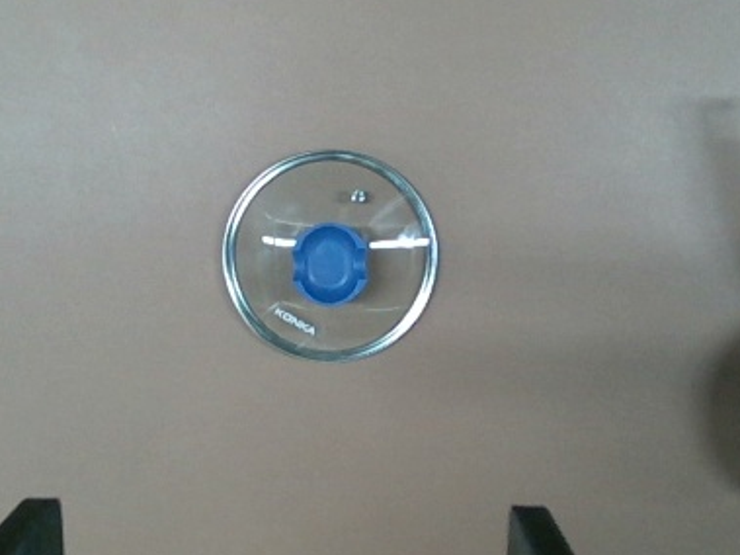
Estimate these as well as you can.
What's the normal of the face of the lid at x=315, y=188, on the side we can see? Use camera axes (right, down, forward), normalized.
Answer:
(0.06, 0.11, -0.99)
